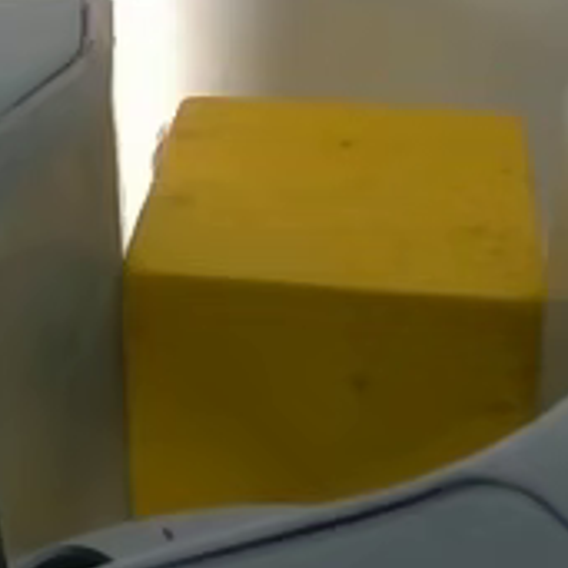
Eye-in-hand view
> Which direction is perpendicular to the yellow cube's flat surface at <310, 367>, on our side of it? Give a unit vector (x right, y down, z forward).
x=-0.08, y=0.47, z=-0.88
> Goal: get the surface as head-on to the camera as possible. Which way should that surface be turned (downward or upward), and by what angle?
Turn it up by 32°.
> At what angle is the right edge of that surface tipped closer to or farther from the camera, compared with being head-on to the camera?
Closer by 4°.
